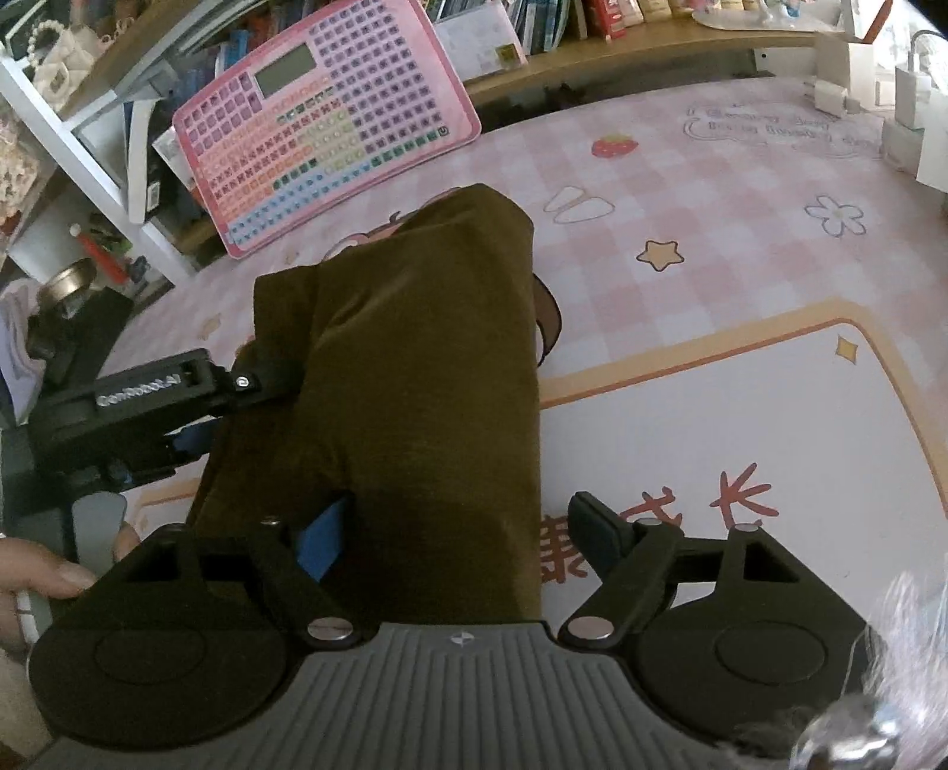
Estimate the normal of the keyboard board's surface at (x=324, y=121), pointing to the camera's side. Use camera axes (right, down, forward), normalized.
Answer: x=-0.07, y=0.45, z=-0.89
